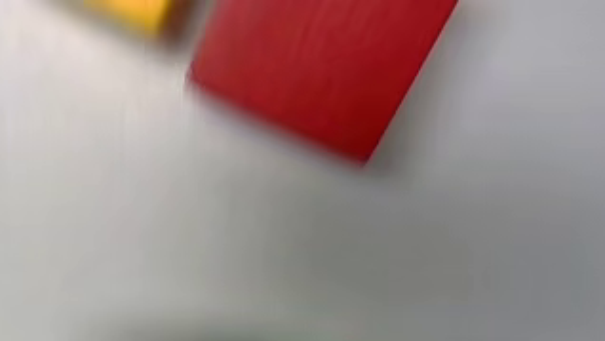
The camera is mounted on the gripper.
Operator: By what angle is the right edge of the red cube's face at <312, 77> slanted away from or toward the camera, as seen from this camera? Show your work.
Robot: Normal (right, down, forward): (0.03, 0.20, -0.98)
Result: Away from the camera by 2°
